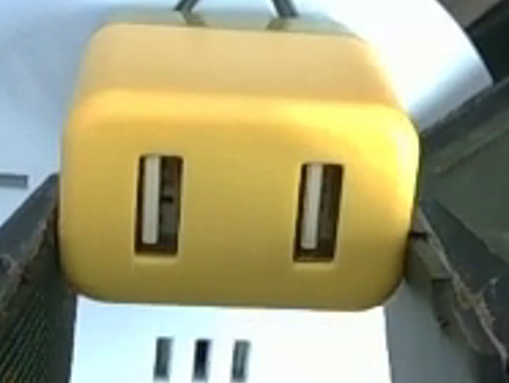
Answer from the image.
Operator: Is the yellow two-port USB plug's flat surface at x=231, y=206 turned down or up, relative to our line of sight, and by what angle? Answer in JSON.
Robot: {"direction": "down", "degrees": 27}
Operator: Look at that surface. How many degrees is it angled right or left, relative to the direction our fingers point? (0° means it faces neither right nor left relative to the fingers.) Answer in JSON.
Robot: {"direction": "right", "degrees": 2}
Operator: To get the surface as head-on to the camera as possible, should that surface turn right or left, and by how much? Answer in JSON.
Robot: {"turn": "left", "degrees": 1}
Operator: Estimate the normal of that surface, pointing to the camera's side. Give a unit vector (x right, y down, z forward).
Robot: (0.03, 0.44, -0.90)
